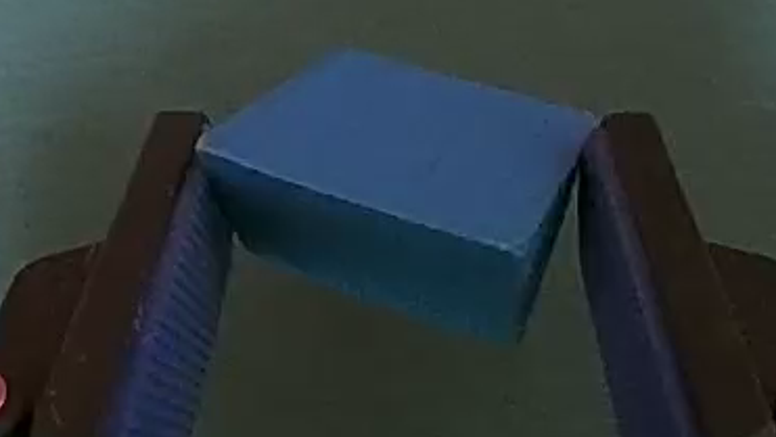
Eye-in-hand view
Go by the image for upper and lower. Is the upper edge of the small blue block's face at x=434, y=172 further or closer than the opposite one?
further

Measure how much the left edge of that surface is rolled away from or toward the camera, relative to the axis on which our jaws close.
toward by 9°

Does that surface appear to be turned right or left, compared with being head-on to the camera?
right

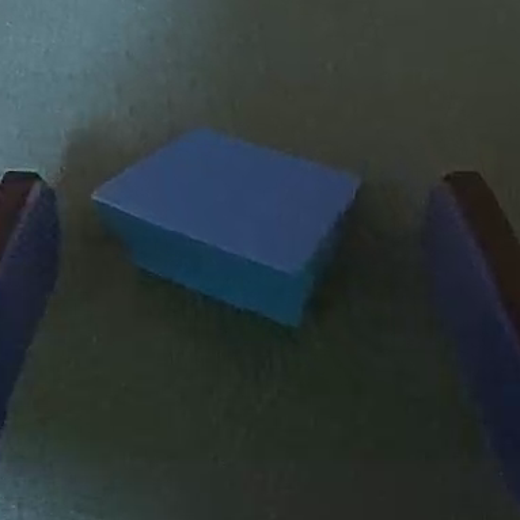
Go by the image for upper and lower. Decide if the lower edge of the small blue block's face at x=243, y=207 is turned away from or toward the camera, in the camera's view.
toward

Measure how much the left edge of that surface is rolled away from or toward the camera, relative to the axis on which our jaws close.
away by 2°

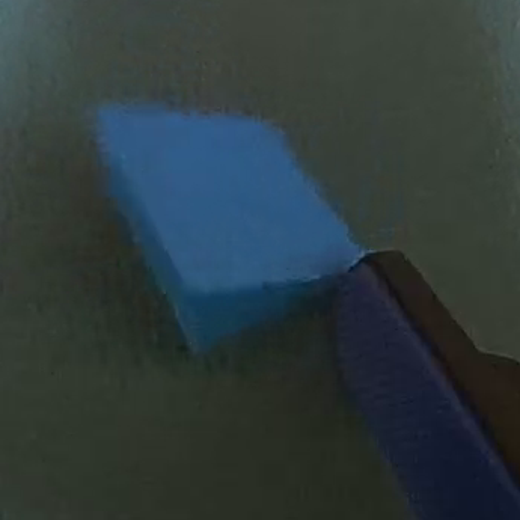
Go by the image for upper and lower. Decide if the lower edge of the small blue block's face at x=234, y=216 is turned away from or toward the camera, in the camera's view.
toward

